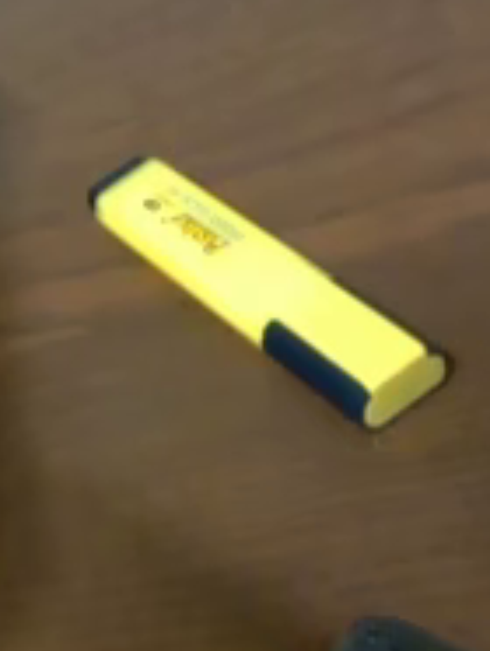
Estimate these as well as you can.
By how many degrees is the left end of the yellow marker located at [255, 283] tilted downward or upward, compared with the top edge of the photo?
Up by 37°.
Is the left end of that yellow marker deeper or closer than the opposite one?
Deeper.
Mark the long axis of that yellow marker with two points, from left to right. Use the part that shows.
[107, 170] and [418, 407]
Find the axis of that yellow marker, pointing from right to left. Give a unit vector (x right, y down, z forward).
[-0.58, -0.51, 0.64]
